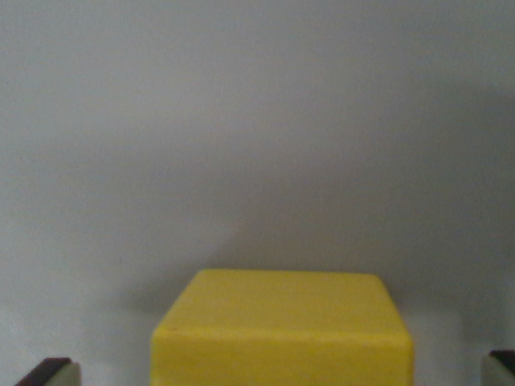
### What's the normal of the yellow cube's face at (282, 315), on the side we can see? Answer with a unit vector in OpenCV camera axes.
[0.03, -0.99, -0.14]

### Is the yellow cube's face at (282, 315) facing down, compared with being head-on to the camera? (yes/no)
no

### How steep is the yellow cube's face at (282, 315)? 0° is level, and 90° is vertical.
89 deg

